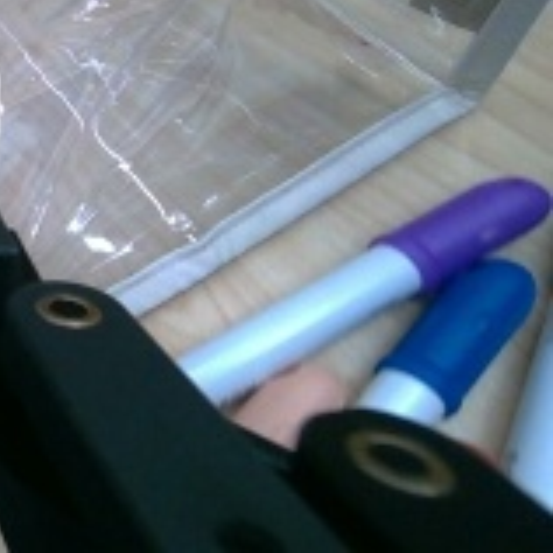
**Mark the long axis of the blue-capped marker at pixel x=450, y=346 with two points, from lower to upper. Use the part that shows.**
x=386, y=423 and x=519, y=265

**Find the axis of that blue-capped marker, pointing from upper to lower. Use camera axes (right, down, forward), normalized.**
[-0.56, 0.67, -0.49]

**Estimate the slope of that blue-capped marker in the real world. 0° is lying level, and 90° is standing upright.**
3 degrees

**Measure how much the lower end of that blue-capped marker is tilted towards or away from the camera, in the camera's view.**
32 degrees towards

